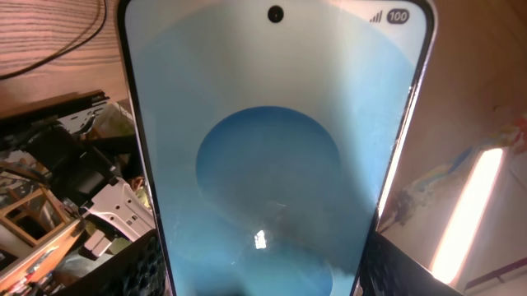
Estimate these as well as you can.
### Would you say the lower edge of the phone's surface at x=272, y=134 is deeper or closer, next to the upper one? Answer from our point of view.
deeper

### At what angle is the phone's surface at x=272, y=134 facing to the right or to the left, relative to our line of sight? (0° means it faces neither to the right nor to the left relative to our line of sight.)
0°

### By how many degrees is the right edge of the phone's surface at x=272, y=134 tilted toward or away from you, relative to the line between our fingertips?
2° toward

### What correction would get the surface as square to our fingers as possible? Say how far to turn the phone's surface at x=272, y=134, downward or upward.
turn it 1° down

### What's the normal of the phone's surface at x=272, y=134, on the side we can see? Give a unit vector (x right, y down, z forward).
(-0.04, 0.42, -0.91)

